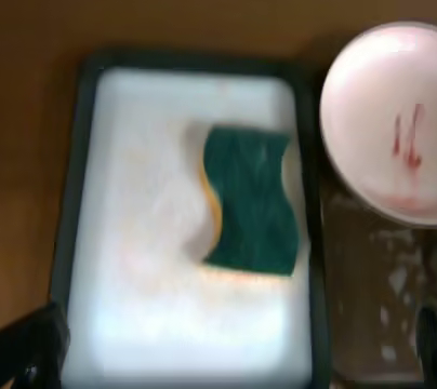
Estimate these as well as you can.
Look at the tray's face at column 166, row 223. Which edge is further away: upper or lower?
Upper.
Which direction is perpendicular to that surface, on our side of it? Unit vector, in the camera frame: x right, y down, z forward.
x=0.07, y=-0.30, z=-0.95
